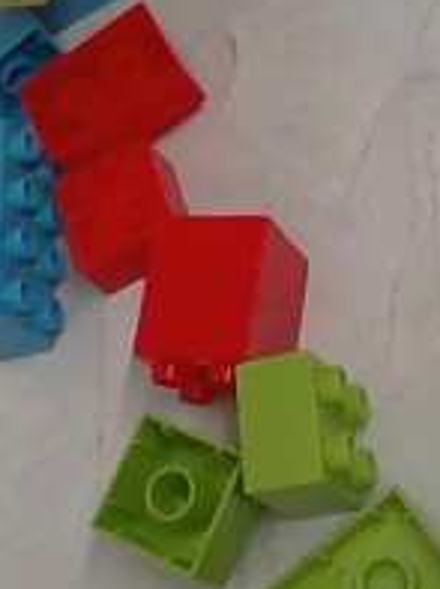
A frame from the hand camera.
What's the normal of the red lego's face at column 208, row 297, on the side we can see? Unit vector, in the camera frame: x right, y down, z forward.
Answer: [-0.37, -0.34, -0.86]
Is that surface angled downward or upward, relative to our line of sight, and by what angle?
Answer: Upward by 22 degrees.
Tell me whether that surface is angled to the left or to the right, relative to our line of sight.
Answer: To the left.
